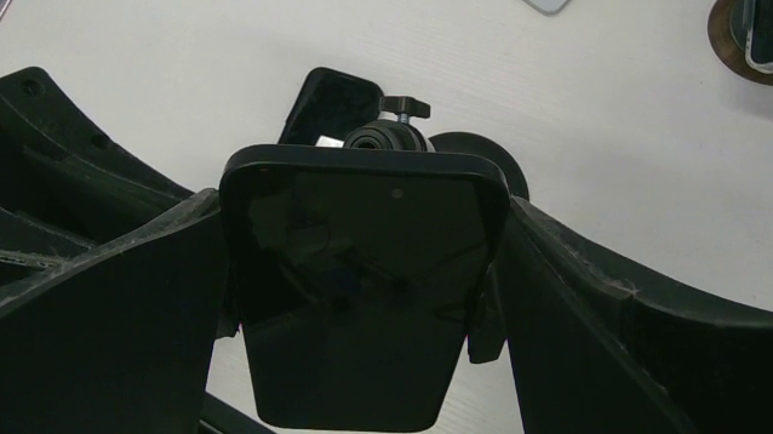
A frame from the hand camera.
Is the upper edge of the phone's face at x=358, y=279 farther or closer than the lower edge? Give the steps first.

Normal (right, down, forward): x=0.02, y=0.71, z=-0.71
Result: closer

